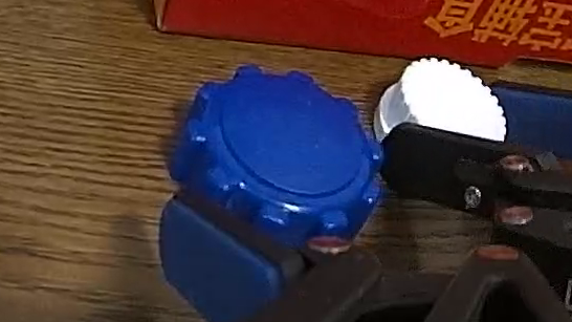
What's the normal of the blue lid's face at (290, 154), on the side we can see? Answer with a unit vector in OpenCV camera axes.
[0.32, -0.66, -0.68]

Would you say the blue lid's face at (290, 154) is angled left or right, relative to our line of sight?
Right.

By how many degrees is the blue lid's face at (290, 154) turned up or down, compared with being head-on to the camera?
Up by 44 degrees.

